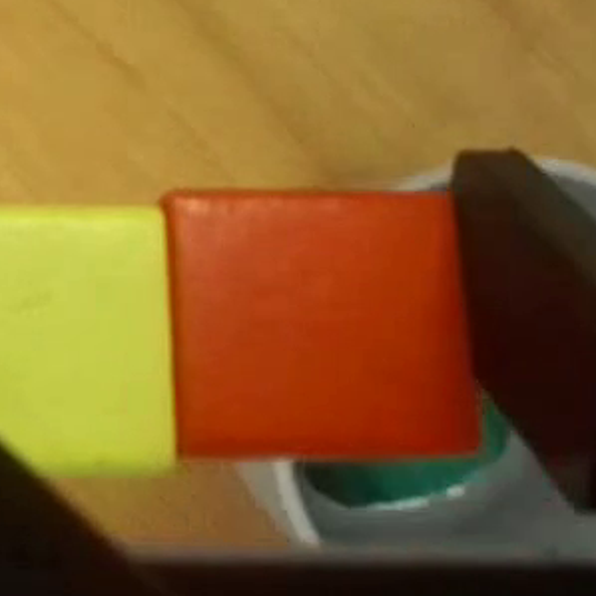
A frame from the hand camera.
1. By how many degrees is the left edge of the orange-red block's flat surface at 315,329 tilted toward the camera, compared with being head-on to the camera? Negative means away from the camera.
18
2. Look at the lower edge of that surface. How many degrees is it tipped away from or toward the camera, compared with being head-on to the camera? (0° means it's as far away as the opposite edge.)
toward by 1 deg
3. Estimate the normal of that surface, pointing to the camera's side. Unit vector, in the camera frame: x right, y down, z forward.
[0.30, -0.04, -0.95]
